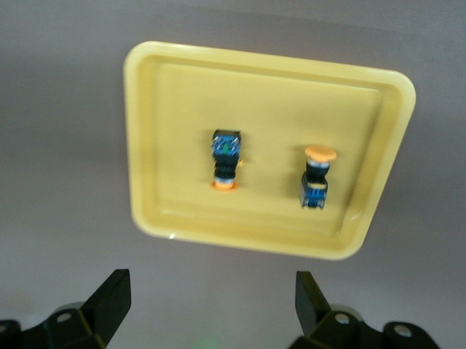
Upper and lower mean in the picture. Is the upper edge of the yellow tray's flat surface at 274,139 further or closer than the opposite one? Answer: Closer
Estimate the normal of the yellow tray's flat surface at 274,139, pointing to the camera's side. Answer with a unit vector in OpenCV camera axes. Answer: (-0.07, 0.42, -0.91)
